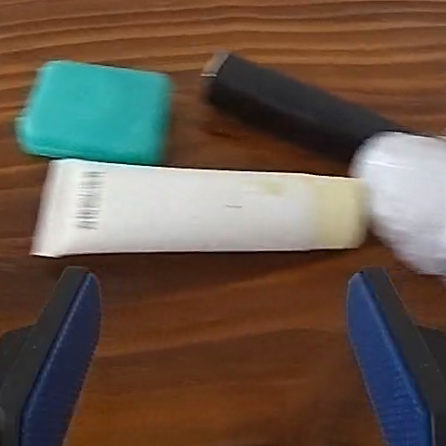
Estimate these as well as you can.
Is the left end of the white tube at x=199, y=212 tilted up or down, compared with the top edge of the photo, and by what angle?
up by 2°
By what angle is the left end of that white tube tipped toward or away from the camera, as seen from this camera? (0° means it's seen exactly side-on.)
0°
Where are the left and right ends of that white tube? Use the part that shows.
x=33, y=204 and x=365, y=216
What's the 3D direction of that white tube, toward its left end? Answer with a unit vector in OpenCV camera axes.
[-1.00, -0.03, -0.05]
